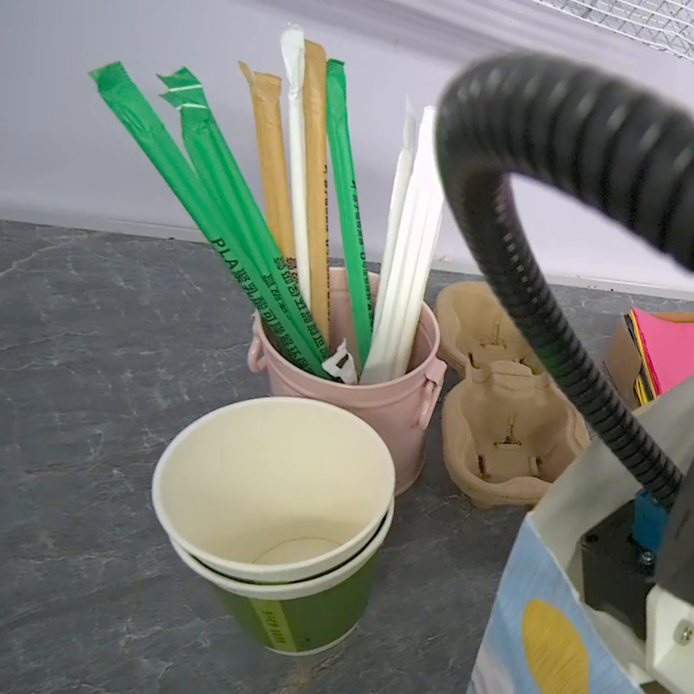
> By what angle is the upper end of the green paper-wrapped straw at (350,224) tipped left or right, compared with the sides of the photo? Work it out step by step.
Ends: upper (329,58); lower (368,364)
Result: 7 degrees left.
